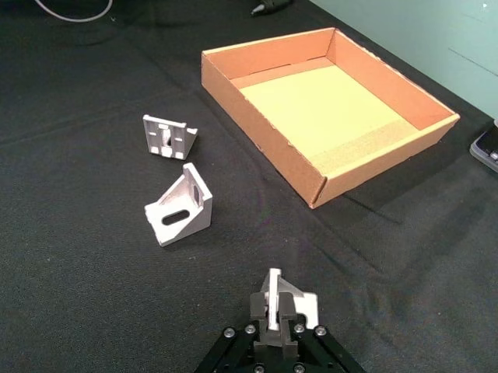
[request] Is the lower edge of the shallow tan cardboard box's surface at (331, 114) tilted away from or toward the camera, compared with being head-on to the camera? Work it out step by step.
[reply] Normal (right, down, forward): [0.15, -0.61, -0.77]
Result: Toward
